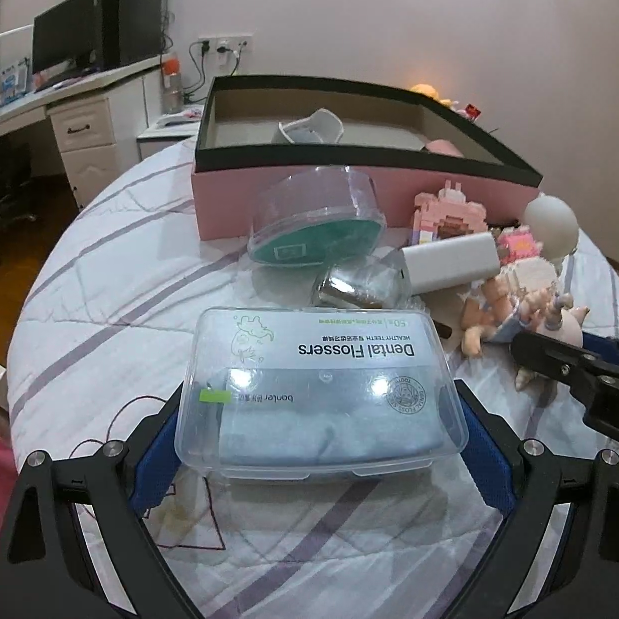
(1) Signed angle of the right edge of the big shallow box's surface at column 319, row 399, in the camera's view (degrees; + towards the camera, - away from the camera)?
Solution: -7
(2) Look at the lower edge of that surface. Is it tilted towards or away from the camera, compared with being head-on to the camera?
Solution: towards the camera
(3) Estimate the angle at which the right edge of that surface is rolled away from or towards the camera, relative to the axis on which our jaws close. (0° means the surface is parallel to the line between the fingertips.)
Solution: away from the camera by 5°
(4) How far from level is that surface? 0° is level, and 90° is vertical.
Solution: 2°
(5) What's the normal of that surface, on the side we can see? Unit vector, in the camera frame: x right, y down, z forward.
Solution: [0.08, -0.60, -0.79]
